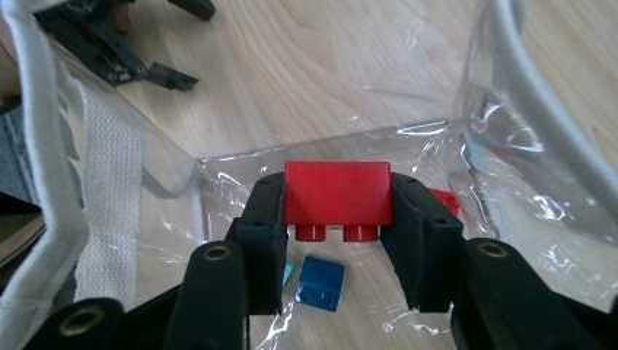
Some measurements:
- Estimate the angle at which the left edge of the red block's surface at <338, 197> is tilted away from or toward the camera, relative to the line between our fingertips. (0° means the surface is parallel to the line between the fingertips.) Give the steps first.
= Normal (right, down, forward): [-0.04, -0.18, -0.98]
Line between the fingertips: [1.00, 0.01, 0.01]
Result: 3 deg away from the camera
